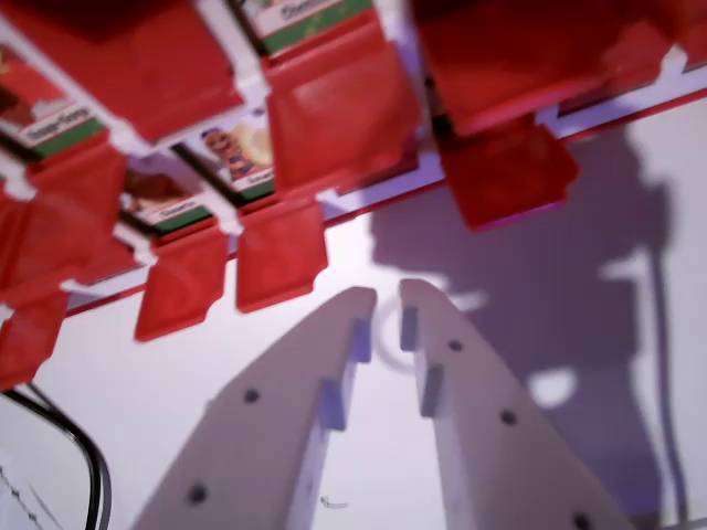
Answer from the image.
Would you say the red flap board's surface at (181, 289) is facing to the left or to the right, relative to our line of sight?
to the left

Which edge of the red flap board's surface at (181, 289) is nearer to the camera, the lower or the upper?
the lower edge

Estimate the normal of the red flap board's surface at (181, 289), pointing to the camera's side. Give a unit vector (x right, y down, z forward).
(-0.21, -0.53, -0.82)

